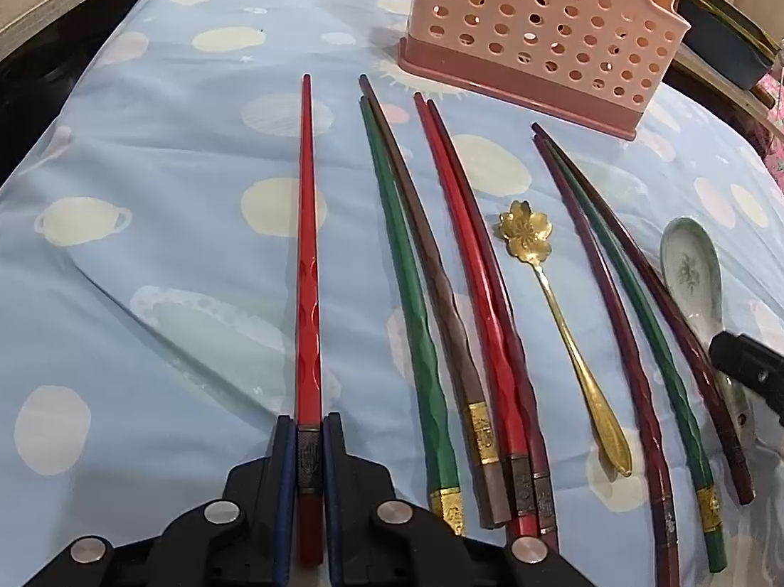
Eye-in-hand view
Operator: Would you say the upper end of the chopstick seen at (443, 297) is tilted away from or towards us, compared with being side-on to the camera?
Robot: Away
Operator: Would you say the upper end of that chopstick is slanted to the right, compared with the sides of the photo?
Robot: Nope
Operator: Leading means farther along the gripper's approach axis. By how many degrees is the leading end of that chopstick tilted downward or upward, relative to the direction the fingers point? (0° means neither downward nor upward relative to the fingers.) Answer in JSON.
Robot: {"direction": "up", "degrees": 44}
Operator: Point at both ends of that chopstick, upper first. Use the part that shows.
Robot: (361, 76) and (498, 526)
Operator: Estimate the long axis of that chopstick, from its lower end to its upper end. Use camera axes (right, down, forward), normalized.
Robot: x=-0.20, y=-0.83, z=0.52
